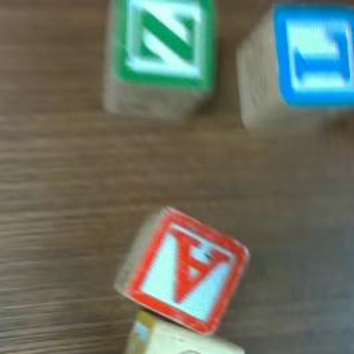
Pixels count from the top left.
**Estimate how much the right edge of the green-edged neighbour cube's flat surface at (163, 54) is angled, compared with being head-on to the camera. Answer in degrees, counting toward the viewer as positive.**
-10

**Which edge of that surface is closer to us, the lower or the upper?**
The lower edge

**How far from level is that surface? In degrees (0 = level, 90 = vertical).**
5°

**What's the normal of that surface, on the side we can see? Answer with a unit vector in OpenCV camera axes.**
[0.19, -0.10, -0.98]

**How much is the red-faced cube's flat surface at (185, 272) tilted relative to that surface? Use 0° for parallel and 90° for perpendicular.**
3°

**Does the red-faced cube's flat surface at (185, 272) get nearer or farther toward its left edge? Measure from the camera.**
Nearer

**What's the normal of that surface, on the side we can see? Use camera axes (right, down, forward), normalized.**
[0.19, -0.16, -0.97]

